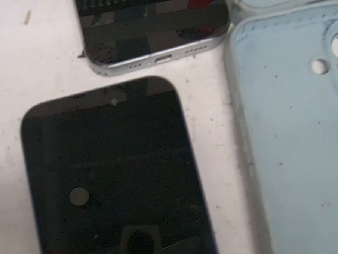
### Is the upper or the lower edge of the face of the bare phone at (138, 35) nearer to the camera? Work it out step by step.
Normal (right, down, forward): (0.10, -0.43, -0.90)
Result: lower

